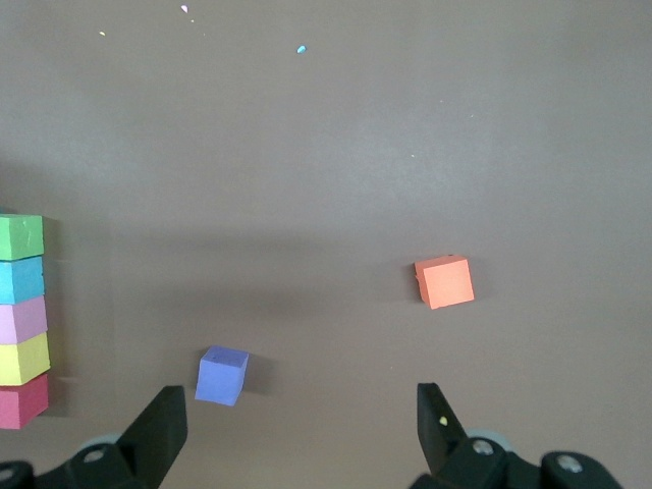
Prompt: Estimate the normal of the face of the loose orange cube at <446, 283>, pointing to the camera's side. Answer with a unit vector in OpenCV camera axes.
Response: x=-0.03, y=0.11, z=-0.99

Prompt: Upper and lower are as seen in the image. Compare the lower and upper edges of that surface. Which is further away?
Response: lower

